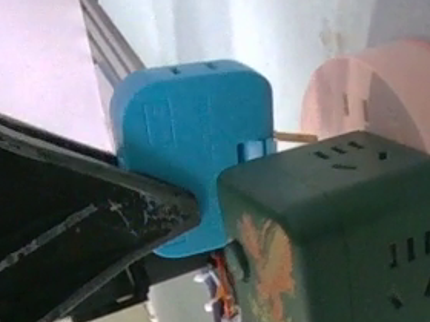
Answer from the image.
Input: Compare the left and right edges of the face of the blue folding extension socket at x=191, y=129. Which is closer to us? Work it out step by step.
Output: Normal (right, down, forward): [0.34, 0.26, -0.90]
Result: the left edge
